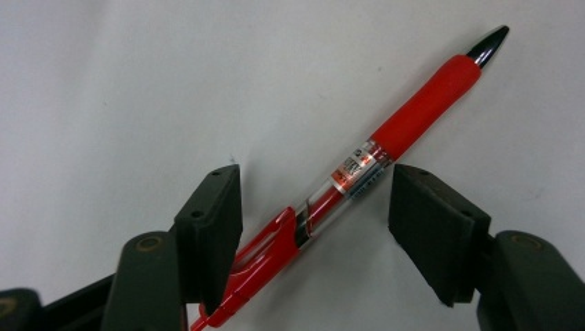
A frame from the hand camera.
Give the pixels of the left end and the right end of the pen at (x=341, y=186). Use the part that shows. (x=191, y=329) and (x=507, y=27)
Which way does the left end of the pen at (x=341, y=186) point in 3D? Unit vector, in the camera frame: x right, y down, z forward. [-0.70, 0.70, 0.12]
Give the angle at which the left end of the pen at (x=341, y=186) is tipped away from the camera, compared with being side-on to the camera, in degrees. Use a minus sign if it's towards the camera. 5
